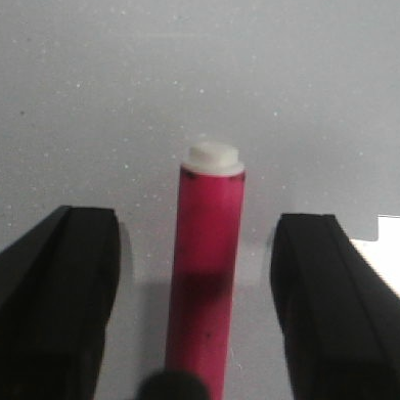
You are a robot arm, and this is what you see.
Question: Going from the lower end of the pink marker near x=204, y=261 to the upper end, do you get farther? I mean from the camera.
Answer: Nope.

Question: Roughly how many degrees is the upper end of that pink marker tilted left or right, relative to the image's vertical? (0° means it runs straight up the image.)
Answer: Right by 7°.

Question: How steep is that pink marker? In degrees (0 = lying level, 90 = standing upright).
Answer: 0°.

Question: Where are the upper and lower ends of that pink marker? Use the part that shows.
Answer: x=219, y=143 and x=188, y=396

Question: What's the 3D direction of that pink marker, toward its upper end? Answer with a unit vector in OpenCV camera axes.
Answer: [0.12, -0.96, -0.24]

